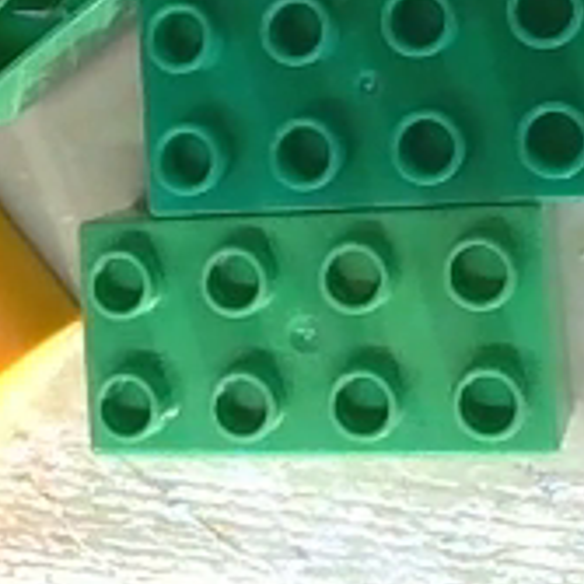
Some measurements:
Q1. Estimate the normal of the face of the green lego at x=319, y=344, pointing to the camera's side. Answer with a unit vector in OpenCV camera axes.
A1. [-0.28, 0.17, -0.95]

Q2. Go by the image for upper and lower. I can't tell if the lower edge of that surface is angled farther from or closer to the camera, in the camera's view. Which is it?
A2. farther

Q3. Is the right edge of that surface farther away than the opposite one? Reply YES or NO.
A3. NO

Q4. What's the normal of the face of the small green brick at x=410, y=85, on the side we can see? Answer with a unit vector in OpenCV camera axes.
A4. [-0.26, 0.20, -0.94]

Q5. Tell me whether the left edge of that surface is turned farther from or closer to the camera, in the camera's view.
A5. farther

